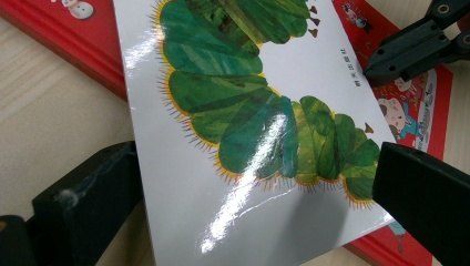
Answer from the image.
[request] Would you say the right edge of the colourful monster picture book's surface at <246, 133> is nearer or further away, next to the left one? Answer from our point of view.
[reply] further away
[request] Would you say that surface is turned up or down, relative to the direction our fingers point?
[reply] up
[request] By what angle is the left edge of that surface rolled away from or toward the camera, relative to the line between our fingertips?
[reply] toward by 17°
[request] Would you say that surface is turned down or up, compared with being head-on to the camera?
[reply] up
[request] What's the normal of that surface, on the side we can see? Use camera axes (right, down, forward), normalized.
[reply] x=0.30, y=-0.27, z=-0.92
